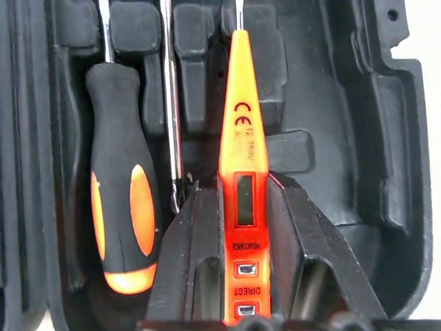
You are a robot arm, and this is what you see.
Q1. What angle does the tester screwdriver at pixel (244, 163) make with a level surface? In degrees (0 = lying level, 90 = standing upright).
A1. 4°

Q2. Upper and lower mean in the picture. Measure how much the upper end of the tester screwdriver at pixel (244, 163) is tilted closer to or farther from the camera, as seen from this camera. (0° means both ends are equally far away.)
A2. farther by 4°

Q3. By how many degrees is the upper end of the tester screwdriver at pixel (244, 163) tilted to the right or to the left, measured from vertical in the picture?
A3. left by 2°

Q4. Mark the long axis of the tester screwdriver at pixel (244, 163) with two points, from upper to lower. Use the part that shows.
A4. (239, 0) and (249, 325)

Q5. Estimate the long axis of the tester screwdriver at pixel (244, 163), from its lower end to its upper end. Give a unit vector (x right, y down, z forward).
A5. [-0.03, -1.00, 0.04]

